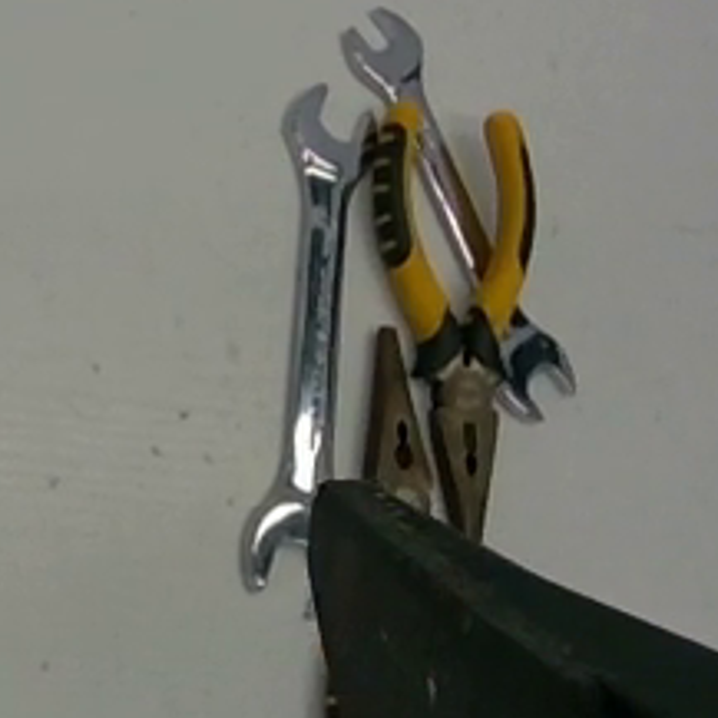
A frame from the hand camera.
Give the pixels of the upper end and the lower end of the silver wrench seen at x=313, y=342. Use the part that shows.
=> x=338, y=85 and x=287, y=595
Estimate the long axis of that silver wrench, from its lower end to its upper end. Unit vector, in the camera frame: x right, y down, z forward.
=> [0.08, -0.96, 0.28]
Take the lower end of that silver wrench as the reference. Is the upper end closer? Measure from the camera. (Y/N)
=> N
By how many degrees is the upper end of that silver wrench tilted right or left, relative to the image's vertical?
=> 6 degrees right
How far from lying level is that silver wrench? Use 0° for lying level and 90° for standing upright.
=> 0 degrees
